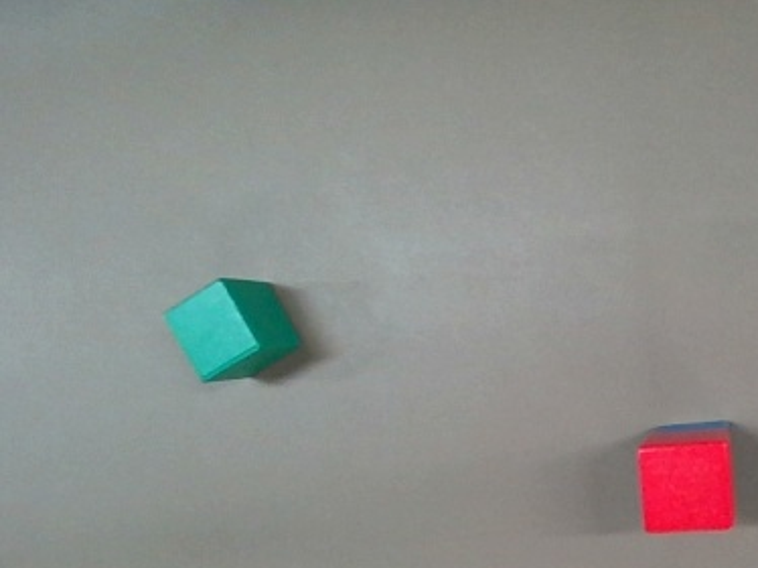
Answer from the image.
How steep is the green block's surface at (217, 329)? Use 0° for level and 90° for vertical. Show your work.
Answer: Normal (right, down, forward): (-0.42, -0.05, -0.91)
Up: (-0.43, -0.04, -0.90)
Result: 1°
